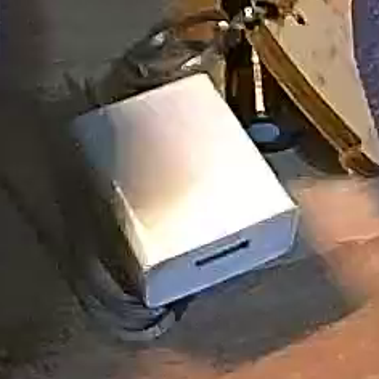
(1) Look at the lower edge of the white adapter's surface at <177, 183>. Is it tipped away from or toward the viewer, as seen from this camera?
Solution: toward
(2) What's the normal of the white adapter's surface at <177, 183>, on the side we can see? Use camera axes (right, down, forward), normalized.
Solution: (0.03, -0.50, -0.86)
